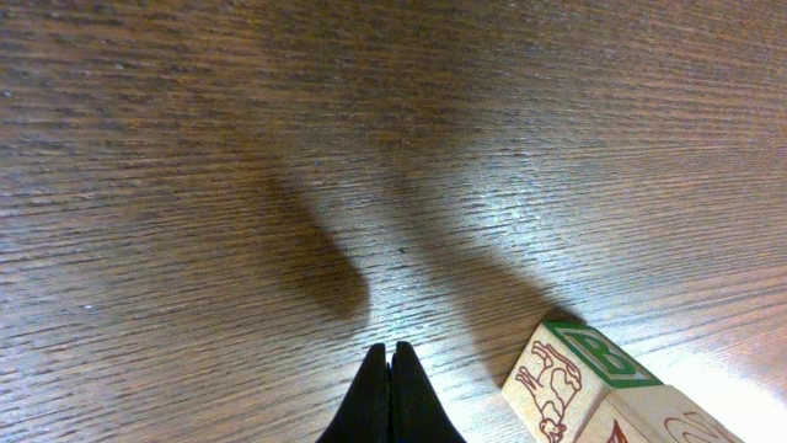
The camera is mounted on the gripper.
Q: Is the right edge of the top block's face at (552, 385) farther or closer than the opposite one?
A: closer
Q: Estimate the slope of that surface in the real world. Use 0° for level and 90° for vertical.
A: 86°
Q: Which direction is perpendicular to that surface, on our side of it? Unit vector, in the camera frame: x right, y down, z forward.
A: (-0.87, -0.24, -0.44)
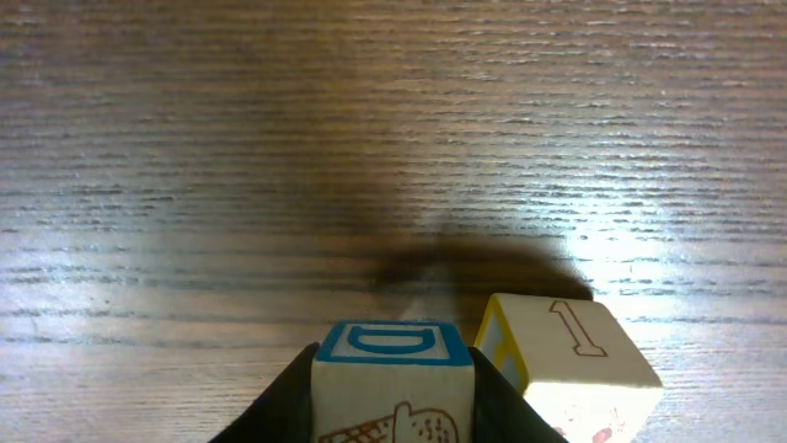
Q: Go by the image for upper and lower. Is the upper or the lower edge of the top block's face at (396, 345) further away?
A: upper
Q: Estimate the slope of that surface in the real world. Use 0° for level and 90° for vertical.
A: 69°
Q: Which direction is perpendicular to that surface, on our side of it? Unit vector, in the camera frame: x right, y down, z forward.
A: (0.04, -0.99, -0.12)
